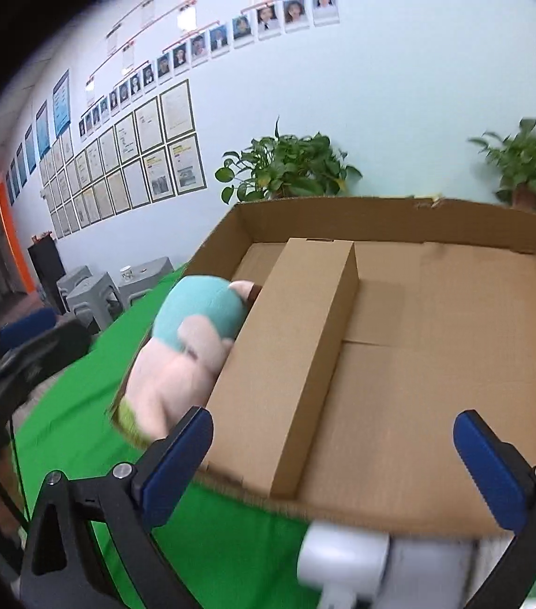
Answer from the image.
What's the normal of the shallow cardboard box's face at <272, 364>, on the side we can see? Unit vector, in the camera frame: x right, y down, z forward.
[-0.30, -0.63, -0.72]

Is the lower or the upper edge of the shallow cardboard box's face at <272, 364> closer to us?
The lower edge.

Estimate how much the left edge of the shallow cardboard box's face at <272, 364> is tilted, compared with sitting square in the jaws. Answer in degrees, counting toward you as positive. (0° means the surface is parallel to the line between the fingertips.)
-8

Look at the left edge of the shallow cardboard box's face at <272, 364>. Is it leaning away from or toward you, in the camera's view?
Away from me.

